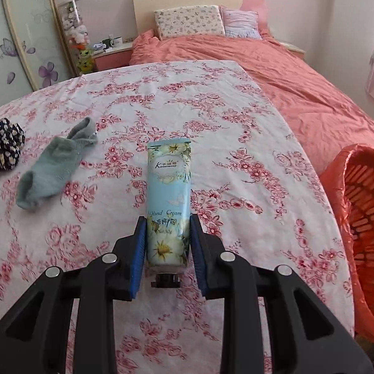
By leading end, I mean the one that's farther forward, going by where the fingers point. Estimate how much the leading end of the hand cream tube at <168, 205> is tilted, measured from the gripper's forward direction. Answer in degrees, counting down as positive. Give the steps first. Ends: upper <168, 137>; lower <168, 273>
Axis, lower to upper (right, down, forward): x=-0.04, y=-0.92, z=0.39
Fingers: x=-0.09, y=-0.32, z=0.94
Result: -49
